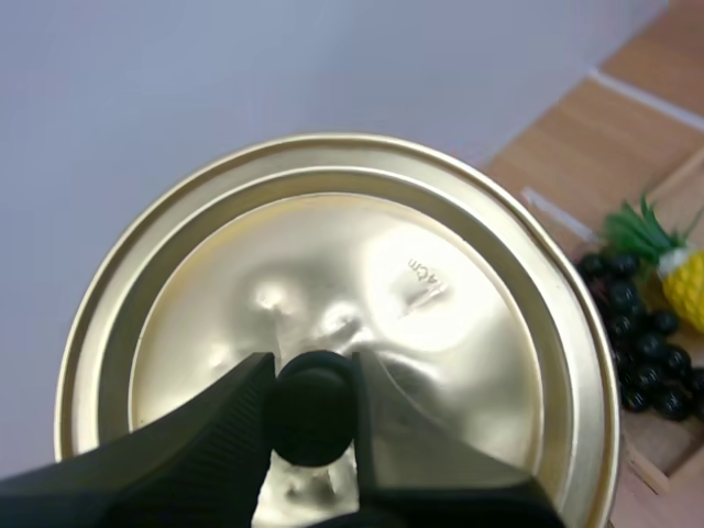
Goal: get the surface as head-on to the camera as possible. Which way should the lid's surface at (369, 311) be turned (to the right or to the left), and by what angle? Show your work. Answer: Normal (right, down, forward): x=-0.14, y=-0.12, z=-0.98
Result: turn it 6 degrees right
